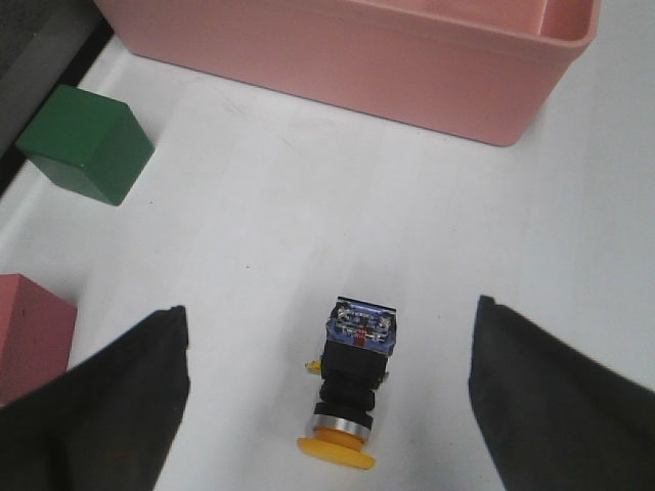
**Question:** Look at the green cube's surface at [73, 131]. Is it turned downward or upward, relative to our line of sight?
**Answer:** Upward.

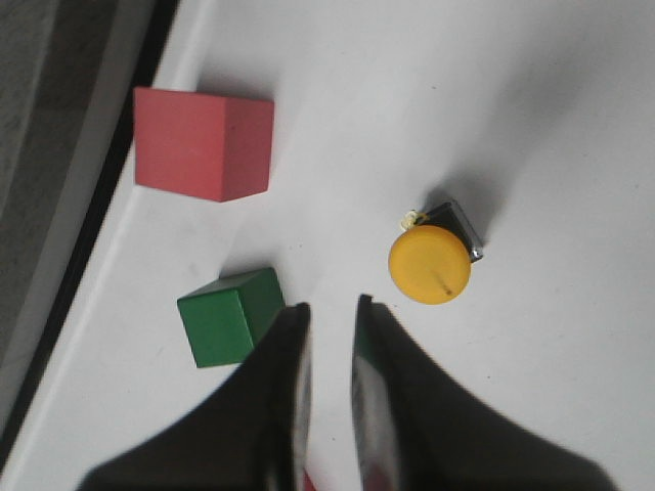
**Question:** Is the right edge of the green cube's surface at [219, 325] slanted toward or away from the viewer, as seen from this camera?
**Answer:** Toward the viewer.

